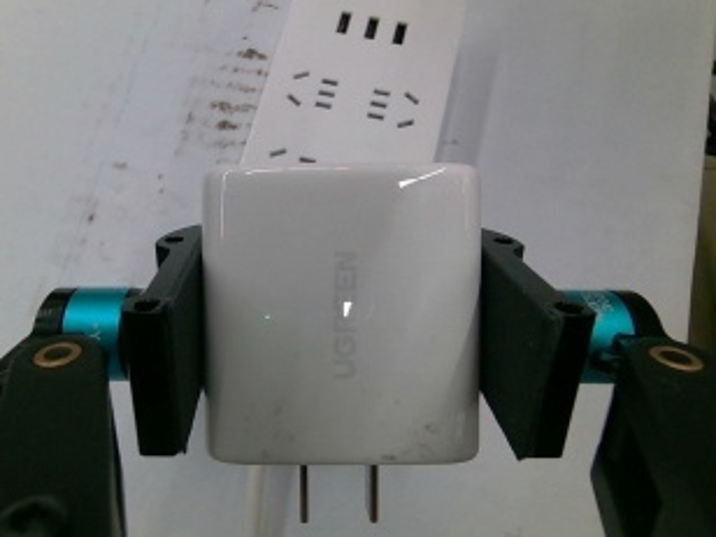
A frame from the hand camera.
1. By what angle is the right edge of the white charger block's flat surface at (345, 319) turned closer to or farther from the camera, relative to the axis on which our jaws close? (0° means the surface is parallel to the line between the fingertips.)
0°
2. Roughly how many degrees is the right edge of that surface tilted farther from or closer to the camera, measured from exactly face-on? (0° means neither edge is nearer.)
farther by 7°
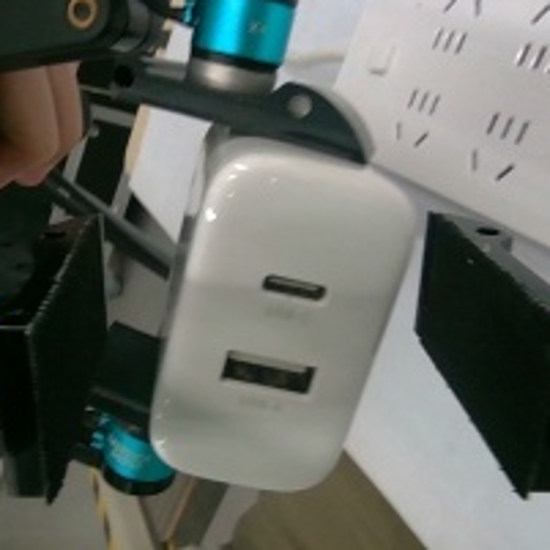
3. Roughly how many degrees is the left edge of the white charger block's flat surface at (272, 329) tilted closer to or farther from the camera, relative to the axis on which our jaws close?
farther by 5°
